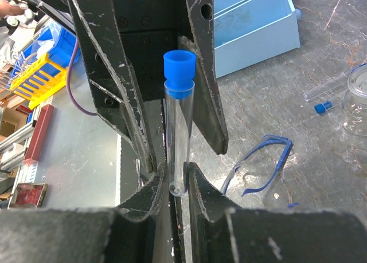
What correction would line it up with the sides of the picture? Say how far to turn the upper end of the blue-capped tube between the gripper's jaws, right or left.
turn it 1° left
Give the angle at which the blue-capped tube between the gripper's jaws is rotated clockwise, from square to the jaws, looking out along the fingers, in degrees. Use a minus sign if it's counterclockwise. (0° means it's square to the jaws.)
2
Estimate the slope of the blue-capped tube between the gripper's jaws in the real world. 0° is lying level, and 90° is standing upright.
50°
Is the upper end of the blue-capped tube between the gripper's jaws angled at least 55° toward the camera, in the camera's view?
no
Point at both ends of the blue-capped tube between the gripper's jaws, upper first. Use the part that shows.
(180, 50) and (177, 196)
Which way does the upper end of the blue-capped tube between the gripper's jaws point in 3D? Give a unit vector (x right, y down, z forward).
[0.03, -0.78, -0.63]
